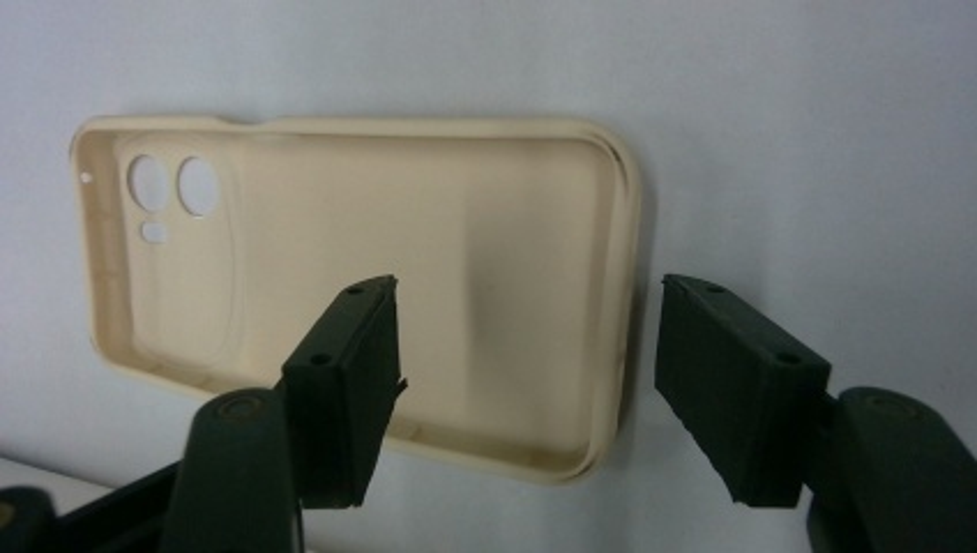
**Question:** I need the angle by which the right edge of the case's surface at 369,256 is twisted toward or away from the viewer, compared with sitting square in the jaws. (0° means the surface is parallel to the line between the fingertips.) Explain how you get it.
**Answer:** Normal (right, down, forward): (-0.35, 0.18, -0.92)
Line between the fingertips: (1.00, 0.01, 0.00)
Result: toward the viewer by 21 degrees

